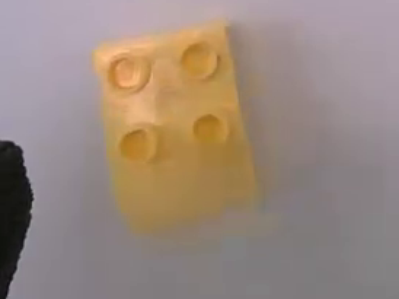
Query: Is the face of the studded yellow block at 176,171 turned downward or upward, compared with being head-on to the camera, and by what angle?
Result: down by 22 degrees
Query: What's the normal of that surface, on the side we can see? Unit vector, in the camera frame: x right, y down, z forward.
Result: [0.04, 0.34, -0.94]
